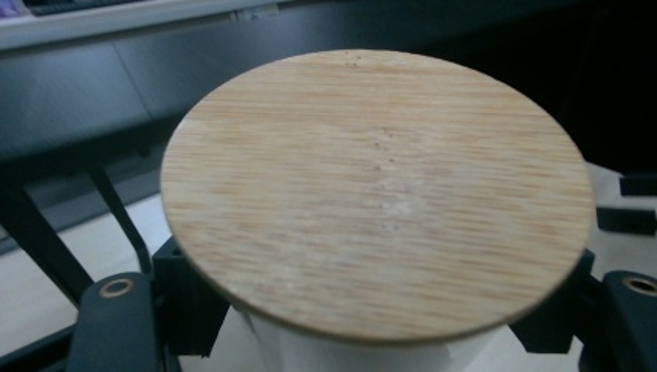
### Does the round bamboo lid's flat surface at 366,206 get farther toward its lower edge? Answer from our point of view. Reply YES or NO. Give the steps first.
Normal (right, down, forward): (-0.01, -0.67, -0.75)
Result: NO

